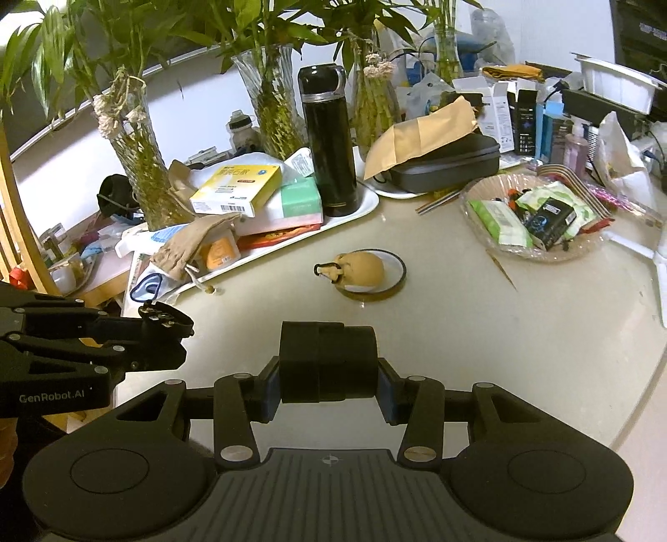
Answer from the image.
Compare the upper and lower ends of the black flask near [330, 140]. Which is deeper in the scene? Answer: Lower.
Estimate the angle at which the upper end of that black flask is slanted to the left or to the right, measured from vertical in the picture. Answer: Left by 10 degrees.
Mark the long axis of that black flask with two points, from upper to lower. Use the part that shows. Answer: [316, 65] and [343, 216]
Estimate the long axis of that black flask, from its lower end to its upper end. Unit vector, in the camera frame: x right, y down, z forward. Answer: x=-0.15, y=-0.77, z=-0.61
